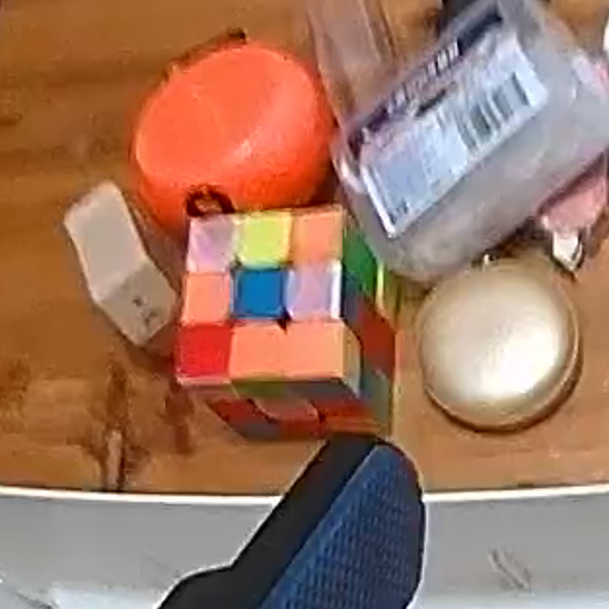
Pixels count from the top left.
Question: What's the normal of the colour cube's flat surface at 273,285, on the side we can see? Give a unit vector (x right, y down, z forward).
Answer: (-0.35, -0.38, -0.85)

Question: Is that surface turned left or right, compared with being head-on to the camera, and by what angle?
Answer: 24 degrees left

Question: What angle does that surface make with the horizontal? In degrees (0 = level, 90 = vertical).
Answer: 1 degree

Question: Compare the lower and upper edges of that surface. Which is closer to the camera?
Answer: the lower edge

